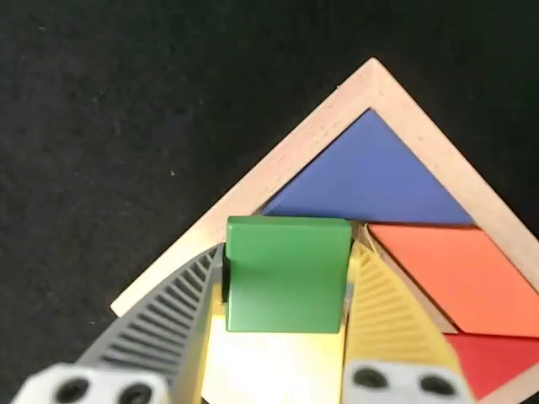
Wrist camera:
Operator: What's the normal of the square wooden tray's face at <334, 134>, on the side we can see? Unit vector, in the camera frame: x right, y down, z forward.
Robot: x=-0.08, y=0.20, z=-0.98
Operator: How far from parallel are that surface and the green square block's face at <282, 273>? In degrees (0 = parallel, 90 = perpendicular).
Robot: 9°
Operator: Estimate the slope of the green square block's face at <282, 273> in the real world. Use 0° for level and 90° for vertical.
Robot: 8°
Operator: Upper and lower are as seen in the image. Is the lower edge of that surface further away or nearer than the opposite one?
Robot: further away
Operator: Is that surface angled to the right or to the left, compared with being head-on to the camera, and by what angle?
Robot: 5° right
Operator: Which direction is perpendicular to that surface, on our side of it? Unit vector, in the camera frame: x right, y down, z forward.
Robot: x=0.05, y=0.28, z=-0.96
